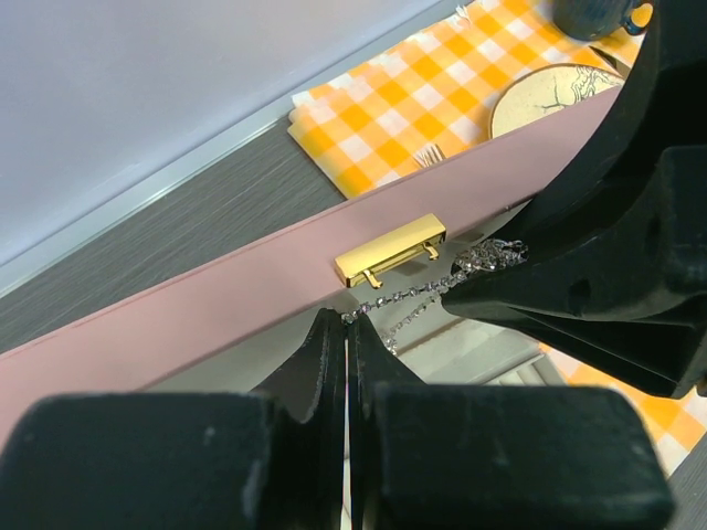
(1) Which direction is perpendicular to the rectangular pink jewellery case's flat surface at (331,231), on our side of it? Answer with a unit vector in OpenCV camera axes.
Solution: x=0.02, y=-0.40, z=-0.92
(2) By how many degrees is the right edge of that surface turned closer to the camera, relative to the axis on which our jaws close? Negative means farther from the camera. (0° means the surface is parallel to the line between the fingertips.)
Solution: -1
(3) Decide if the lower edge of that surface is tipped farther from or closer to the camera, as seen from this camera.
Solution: closer
